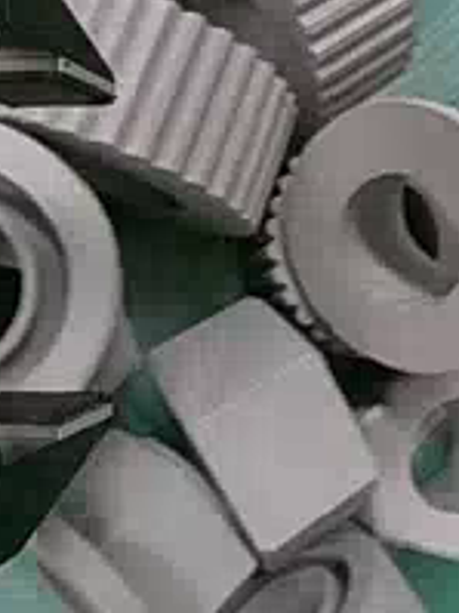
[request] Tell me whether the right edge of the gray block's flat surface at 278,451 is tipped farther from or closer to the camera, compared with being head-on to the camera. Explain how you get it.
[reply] Normal (right, down, forward): [0.13, -0.03, -0.99]
Result: Farther from the camera
